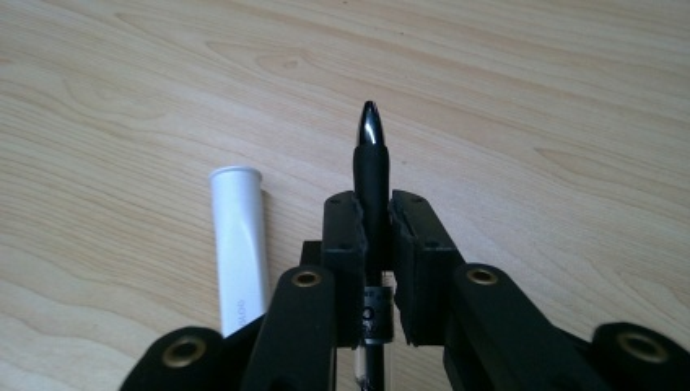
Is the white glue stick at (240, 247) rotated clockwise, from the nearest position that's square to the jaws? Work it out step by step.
Ends: upper (234, 167); lower (247, 331)
Axis, lower to upper (right, down, forward): x=-0.18, y=-0.92, z=0.35
Fingers: x=-0.01, y=-0.31, z=0.95
Result: no

